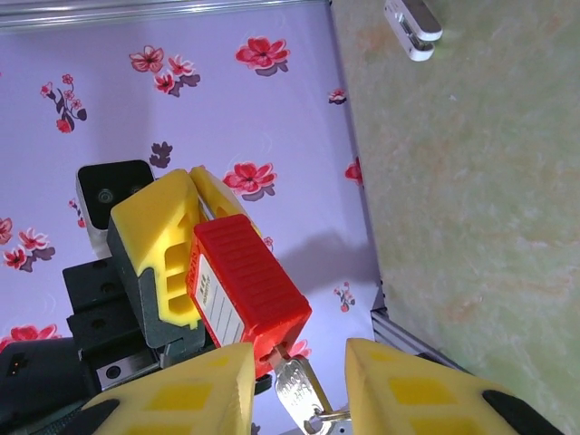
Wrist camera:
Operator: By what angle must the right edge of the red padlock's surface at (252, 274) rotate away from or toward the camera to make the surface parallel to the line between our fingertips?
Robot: Turn it toward the camera by 12°
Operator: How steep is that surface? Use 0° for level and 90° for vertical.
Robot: 80°
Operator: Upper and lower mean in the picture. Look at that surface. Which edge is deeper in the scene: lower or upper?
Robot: Upper
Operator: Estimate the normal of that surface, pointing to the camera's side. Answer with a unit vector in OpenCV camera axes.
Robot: x=0.17, y=-0.68, z=-0.71
